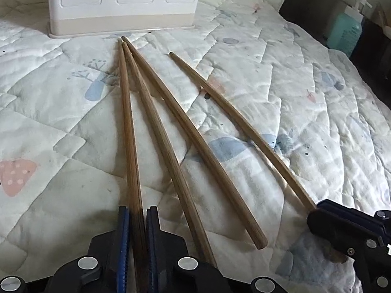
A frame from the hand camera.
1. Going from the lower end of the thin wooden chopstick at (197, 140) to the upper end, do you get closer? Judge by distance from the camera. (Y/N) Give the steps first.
Ends: upper (122, 37); lower (264, 247)
Axis, lower to upper (right, down, forward): (-0.49, -0.74, 0.47)
Result: N
